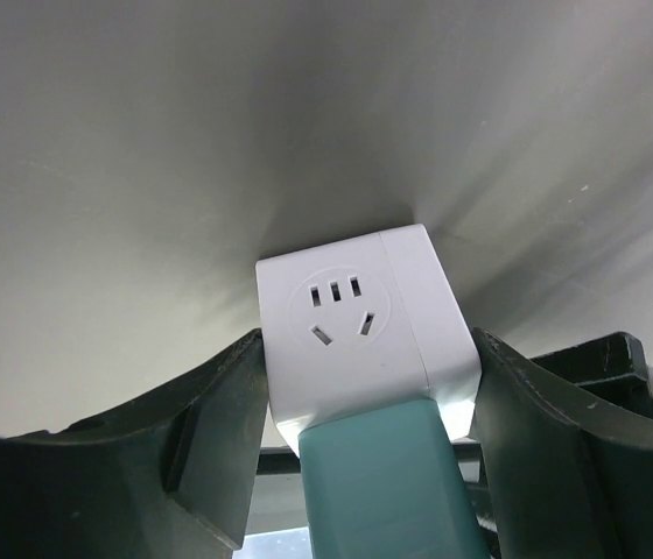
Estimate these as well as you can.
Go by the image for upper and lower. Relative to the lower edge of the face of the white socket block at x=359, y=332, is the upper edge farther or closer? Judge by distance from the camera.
Farther.
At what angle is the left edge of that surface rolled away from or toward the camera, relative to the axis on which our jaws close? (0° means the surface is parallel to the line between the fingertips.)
Away by 3 deg.
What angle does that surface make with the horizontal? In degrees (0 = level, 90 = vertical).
88 deg.
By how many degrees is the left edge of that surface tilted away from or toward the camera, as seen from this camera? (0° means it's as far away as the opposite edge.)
Away by 6 deg.
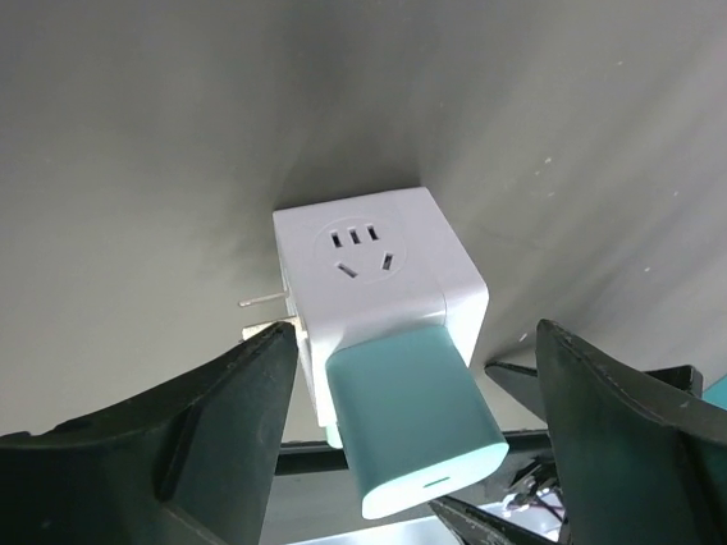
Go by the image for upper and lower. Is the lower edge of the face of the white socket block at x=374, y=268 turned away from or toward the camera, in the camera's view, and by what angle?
Toward by 43 deg.
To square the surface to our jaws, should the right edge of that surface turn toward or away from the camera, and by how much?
Turn it toward the camera by 6 deg.
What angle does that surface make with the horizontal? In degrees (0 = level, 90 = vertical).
89 deg.
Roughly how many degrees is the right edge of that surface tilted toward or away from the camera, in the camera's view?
Away by 3 deg.
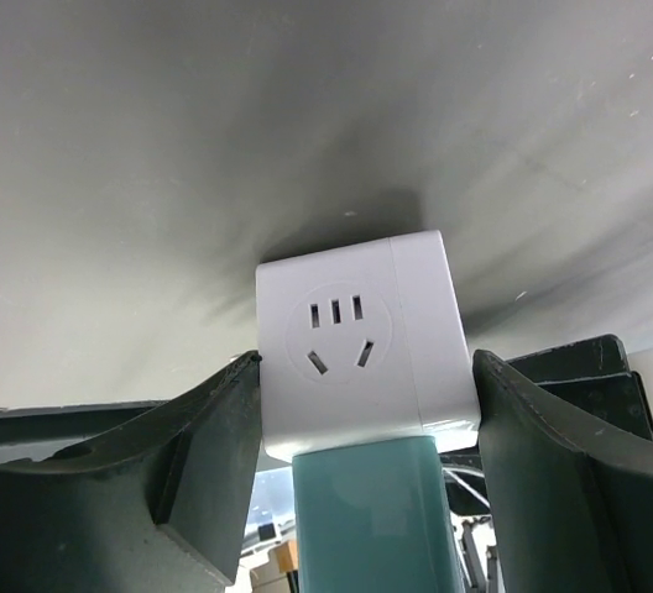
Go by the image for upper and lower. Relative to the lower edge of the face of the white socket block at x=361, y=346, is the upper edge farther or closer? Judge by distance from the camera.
Farther.
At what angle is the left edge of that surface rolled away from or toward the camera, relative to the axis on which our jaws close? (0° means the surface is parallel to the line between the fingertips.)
Away by 3 deg.
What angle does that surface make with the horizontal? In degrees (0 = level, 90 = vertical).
89 deg.
